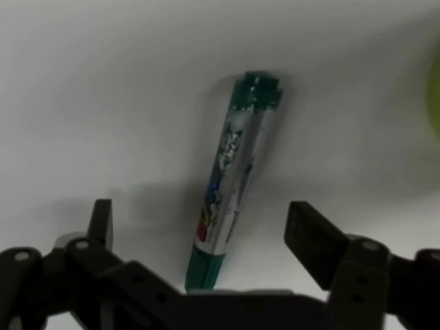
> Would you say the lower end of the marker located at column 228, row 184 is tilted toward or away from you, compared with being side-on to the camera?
away
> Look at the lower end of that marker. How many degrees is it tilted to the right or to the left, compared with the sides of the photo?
left by 17 degrees
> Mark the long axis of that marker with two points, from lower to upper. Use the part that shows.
column 196, row 293 and column 262, row 72
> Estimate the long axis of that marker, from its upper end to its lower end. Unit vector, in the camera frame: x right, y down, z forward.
(-0.24, 0.90, 0.36)
